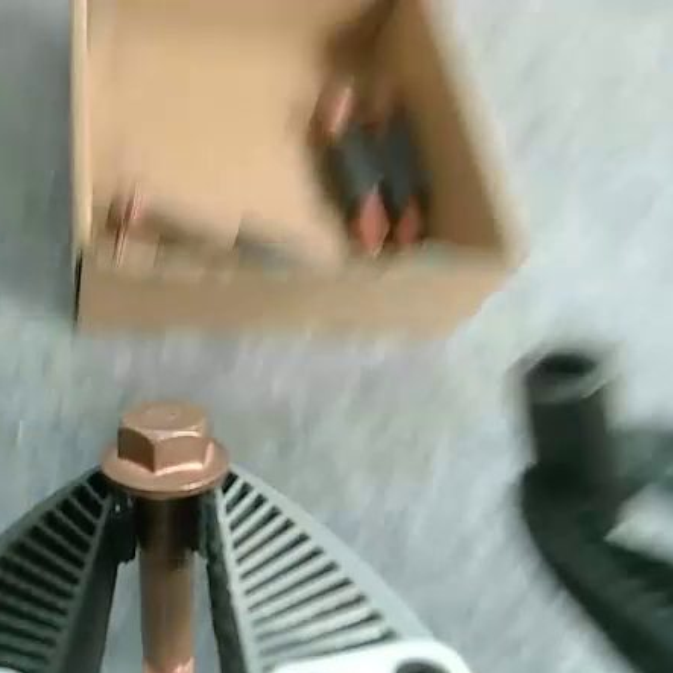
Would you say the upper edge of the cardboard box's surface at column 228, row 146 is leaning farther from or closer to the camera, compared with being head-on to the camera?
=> farther
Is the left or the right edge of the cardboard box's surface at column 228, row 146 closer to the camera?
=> left
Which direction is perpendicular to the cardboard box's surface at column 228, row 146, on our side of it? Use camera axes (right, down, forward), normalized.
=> x=0.36, y=-0.45, z=-0.82
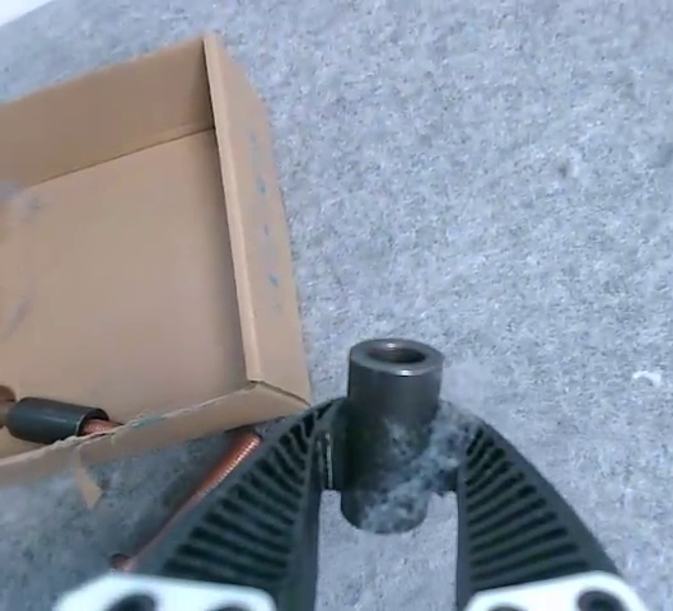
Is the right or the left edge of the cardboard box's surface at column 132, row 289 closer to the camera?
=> right
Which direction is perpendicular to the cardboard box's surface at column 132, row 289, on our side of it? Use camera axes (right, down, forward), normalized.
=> x=-0.31, y=-0.33, z=-0.89
